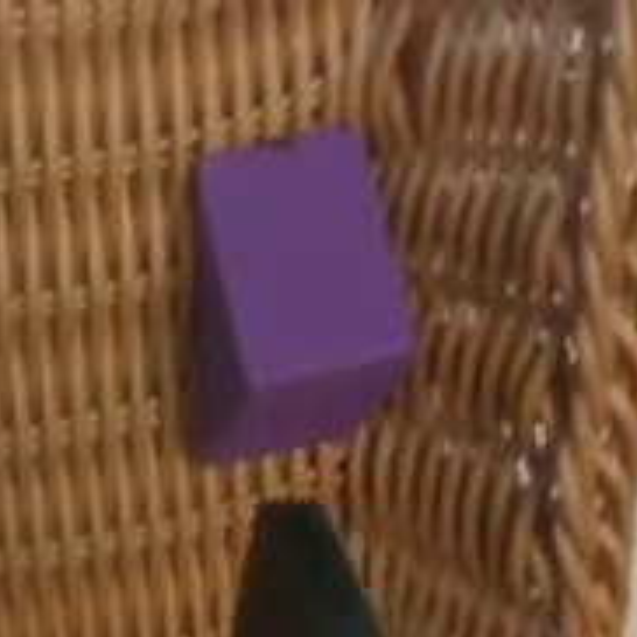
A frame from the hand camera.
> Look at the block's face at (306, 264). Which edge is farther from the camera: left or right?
right
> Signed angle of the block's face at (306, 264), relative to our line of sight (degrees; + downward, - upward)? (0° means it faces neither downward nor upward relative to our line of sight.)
-15
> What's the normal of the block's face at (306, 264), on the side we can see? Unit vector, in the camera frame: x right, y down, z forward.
x=0.21, y=-0.23, z=-0.95
